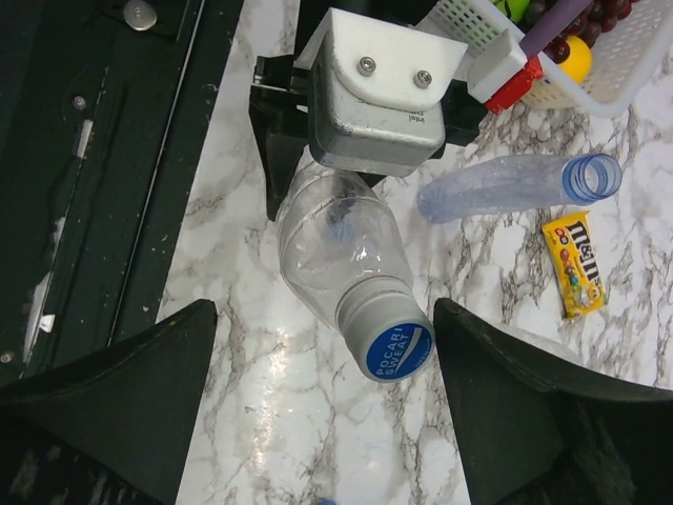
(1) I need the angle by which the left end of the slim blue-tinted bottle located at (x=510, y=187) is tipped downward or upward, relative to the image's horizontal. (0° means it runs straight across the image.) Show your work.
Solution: Ends: left (x=416, y=201); right (x=622, y=171)
Result: 9° downward
